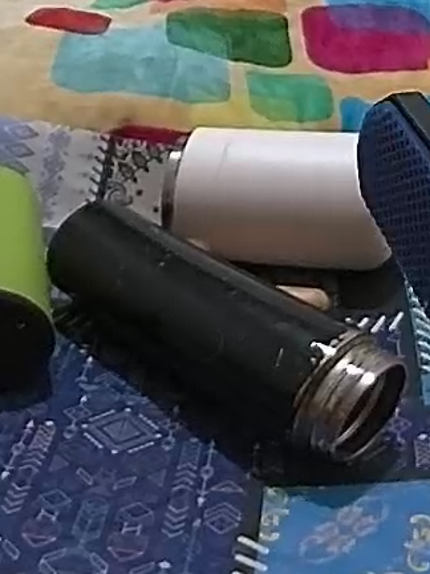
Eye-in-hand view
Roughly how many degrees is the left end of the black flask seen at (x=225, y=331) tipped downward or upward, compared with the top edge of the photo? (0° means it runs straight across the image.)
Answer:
32° up
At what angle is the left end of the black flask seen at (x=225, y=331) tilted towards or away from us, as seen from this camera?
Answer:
34° away
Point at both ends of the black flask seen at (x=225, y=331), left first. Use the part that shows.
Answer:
(x=61, y=223) and (x=392, y=429)
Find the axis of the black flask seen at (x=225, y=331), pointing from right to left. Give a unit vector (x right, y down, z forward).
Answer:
(-0.70, -0.44, 0.57)
